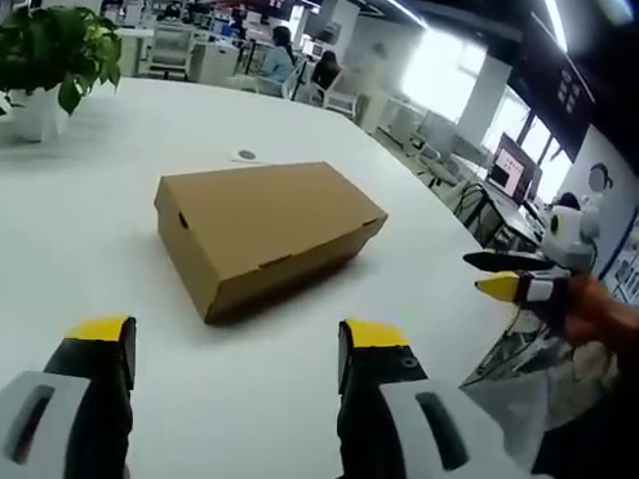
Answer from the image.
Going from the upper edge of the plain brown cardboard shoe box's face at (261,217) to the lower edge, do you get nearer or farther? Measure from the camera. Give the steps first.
Normal (right, down, forward): (0.42, -0.69, -0.60)
Result: nearer
